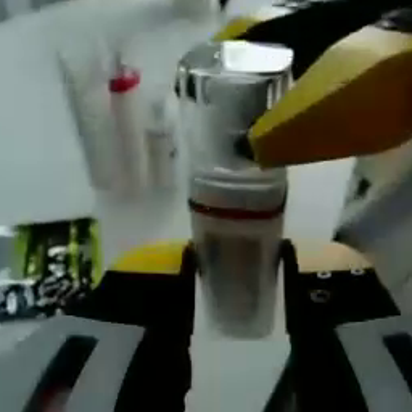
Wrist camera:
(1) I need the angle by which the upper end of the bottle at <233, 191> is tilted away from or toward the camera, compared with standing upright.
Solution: Away by 10°.
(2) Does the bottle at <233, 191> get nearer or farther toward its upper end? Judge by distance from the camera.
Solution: Nearer.
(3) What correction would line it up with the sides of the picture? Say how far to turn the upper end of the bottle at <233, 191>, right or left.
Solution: Turn it right by 4°.
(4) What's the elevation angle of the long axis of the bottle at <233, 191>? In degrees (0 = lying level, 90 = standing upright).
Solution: 78°.
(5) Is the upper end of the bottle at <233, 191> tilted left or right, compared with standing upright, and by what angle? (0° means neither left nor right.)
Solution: Left by 6°.
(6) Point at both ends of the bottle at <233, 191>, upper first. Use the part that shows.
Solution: <223, 42> and <244, 337>
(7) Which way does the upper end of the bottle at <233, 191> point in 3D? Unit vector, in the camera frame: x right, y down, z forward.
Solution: [-0.09, -0.81, -0.58]
